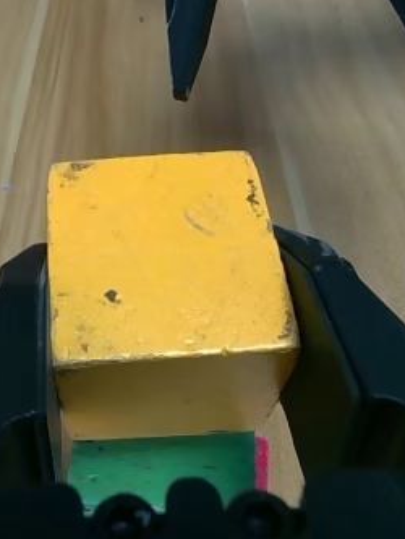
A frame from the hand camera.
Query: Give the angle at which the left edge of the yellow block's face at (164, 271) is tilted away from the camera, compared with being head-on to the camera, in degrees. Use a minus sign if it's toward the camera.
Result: -4
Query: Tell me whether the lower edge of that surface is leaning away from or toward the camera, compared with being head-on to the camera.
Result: toward the camera
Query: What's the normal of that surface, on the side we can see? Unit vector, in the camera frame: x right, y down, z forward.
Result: x=0.11, y=-0.53, z=-0.84
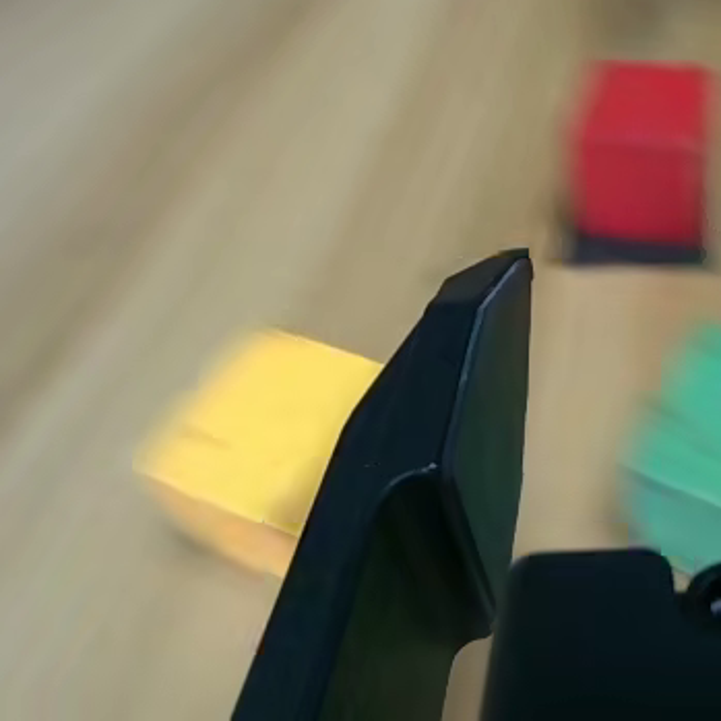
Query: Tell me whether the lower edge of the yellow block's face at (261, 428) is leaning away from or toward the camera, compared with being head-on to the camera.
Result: toward the camera
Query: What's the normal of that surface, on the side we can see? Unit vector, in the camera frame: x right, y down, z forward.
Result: x=-0.30, y=-0.59, z=-0.75
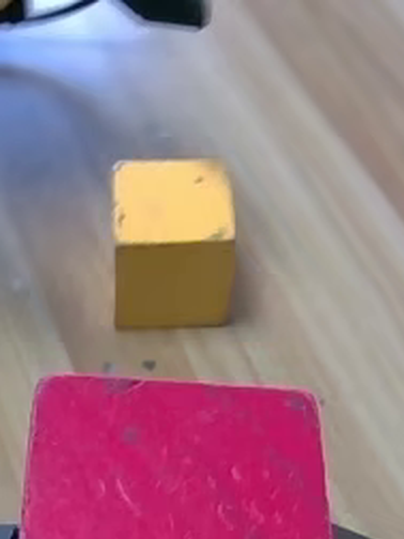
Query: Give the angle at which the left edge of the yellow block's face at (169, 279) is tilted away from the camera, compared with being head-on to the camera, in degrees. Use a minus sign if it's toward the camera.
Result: -6
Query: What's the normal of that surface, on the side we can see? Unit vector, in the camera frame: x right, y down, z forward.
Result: x=0.10, y=0.66, z=-0.74
